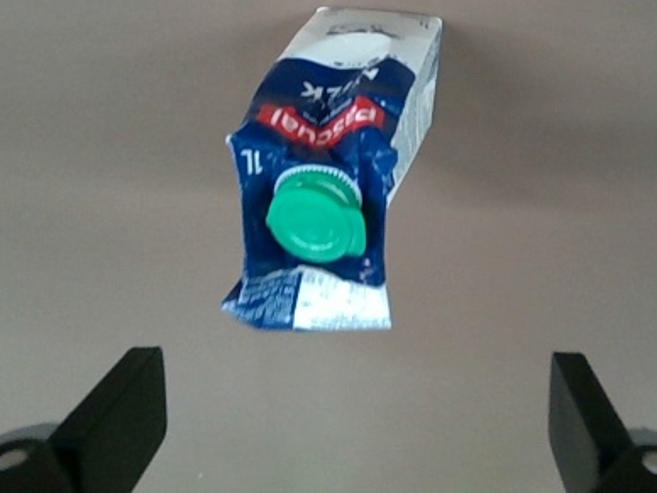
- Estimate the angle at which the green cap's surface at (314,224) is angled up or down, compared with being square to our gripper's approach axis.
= down by 21°
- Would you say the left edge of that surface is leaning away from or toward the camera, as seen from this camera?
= away from the camera
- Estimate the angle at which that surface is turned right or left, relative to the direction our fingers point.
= left by 15°
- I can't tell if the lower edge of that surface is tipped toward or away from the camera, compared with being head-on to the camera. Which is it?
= away from the camera
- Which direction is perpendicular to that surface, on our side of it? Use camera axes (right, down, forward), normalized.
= x=-0.32, y=0.59, z=-0.74
